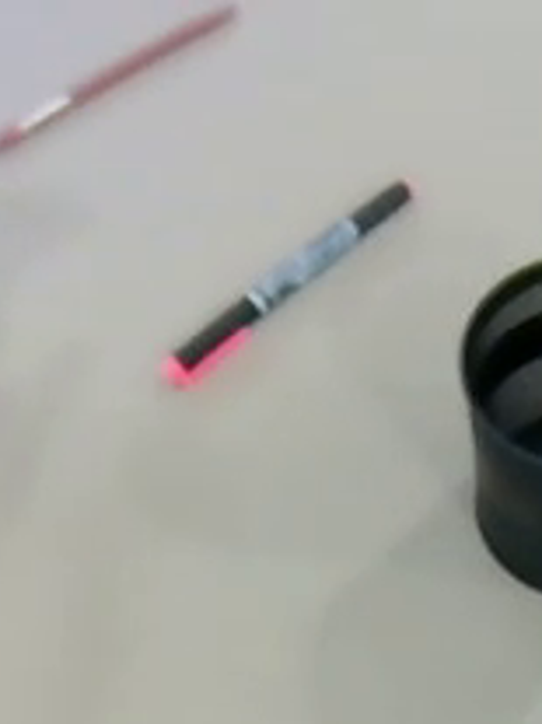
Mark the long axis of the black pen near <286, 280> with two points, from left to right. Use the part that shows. <168, 379> and <407, 186>
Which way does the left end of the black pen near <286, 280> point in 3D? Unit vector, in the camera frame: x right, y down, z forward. x=-0.74, y=0.63, z=-0.25
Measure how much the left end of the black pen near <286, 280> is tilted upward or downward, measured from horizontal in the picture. 39° down
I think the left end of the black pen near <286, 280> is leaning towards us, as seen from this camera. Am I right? yep
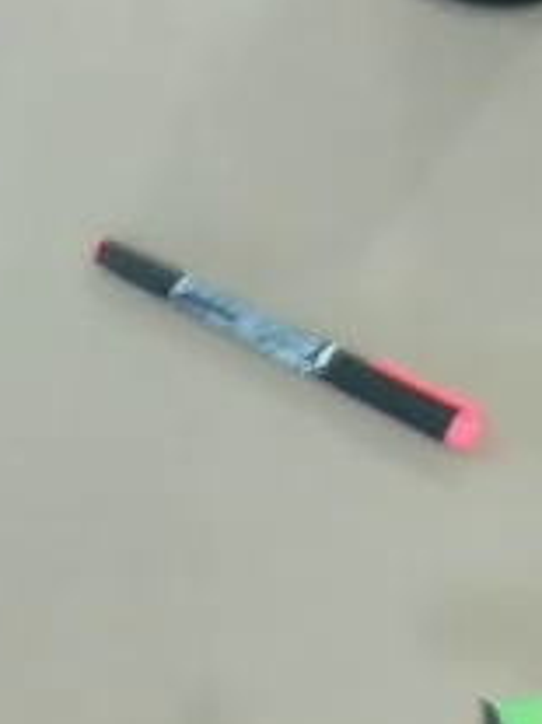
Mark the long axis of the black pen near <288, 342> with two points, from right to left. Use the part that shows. <481, 437> and <94, 250>
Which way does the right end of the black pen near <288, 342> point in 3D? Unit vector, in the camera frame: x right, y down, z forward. x=0.84, y=0.41, z=-0.34
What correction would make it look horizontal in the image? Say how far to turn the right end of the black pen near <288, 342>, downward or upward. turn it 26° up
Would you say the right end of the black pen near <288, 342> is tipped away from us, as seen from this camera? nope
